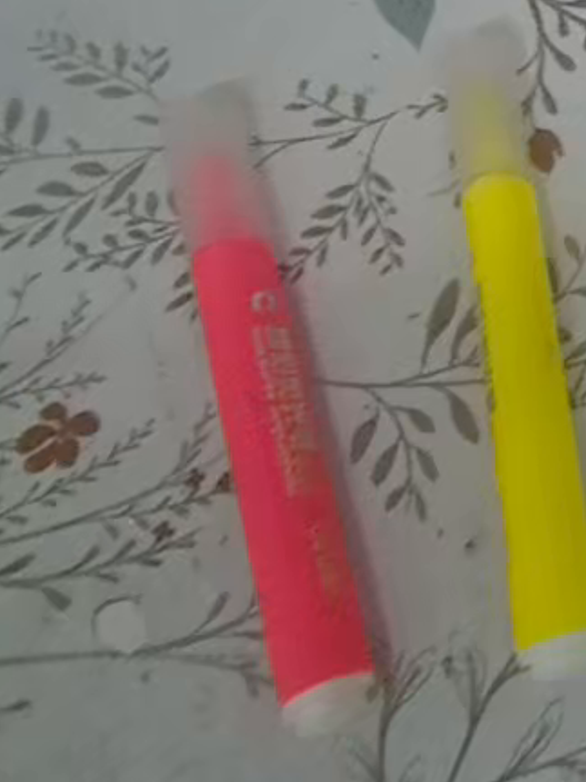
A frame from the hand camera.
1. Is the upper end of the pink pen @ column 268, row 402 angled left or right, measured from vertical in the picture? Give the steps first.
Ends: upper column 199, row 89; lower column 339, row 723
Result: left
